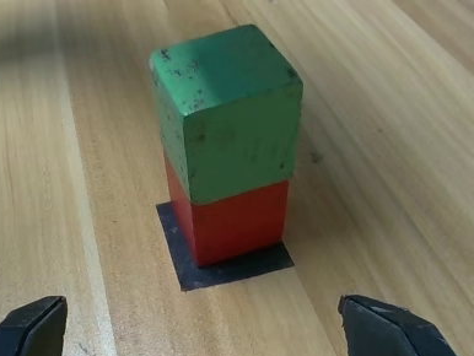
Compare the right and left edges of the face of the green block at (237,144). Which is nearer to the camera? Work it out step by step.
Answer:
Normal (right, down, forward): (0.35, 0.60, -0.71)
Result: The left edge
